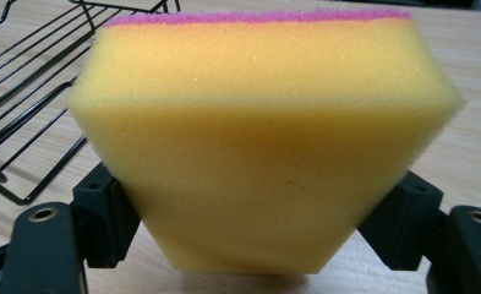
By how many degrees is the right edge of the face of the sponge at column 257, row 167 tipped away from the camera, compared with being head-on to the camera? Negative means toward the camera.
0
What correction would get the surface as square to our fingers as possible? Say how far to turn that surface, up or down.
Turn it up by 33°
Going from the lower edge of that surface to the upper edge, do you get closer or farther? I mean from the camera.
Closer
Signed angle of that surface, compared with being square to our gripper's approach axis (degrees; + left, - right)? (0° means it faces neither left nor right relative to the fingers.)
5
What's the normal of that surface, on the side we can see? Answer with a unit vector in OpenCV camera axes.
(-0.03, 0.77, -0.64)
